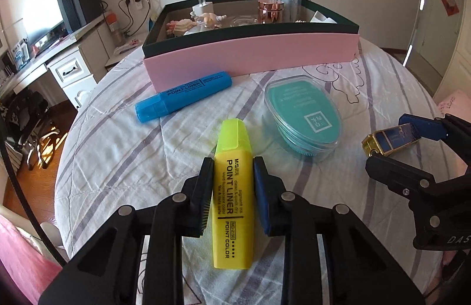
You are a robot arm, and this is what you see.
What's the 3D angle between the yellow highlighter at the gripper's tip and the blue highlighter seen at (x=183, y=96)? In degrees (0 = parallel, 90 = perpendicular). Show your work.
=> Ends: upper (x=234, y=118); lower (x=232, y=270)
Axis, lower to upper (right, down, forward): [0.00, -0.91, 0.42]
Other ends: right (x=231, y=78); left (x=136, y=115)
Other axis, left to right: [0.85, -0.45, 0.28]
Result: 58 degrees
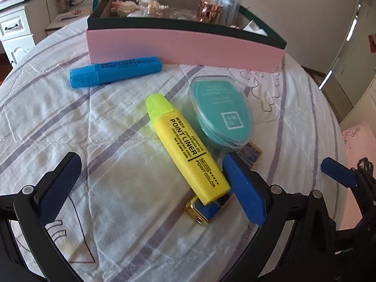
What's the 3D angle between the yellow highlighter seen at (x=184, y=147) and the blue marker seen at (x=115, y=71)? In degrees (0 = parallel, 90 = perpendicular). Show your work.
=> Ends: upper (x=152, y=94); lower (x=216, y=199)
Axis, lower to upper (right, down, forward): [-0.50, -0.78, 0.38]
Other ends: right (x=161, y=63); left (x=70, y=80)
Other axis, left to right: [0.82, -0.31, 0.47]
Result: 89 degrees
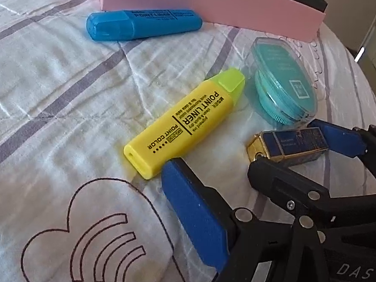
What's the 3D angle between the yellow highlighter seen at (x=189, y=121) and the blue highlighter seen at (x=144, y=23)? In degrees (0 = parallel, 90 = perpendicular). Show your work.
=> Ends: left (x=131, y=165); right (x=242, y=73)
Axis, right to left (right, down, forward): [-0.62, 0.50, -0.60]
Other ends: right (x=202, y=19); left (x=86, y=29)
Other axis, left to right: [0.76, -0.26, 0.60]
Result: 16 degrees
